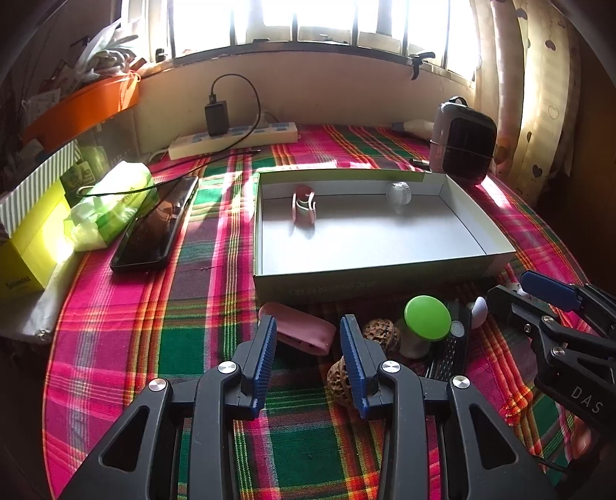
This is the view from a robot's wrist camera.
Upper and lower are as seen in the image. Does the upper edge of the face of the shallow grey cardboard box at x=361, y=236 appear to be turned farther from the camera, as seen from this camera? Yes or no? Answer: yes
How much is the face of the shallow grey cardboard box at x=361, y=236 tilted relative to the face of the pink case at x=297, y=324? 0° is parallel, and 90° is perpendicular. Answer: 6°
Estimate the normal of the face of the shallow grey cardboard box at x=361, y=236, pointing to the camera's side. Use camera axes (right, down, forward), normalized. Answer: x=0.02, y=-0.70, z=-0.71
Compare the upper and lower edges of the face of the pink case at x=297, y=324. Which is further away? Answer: the upper edge
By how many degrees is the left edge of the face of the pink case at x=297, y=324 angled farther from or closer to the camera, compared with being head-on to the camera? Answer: closer to the camera by 5°
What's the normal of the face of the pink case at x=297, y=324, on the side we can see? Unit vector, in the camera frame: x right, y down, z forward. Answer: x=0.12, y=-0.66, z=-0.74
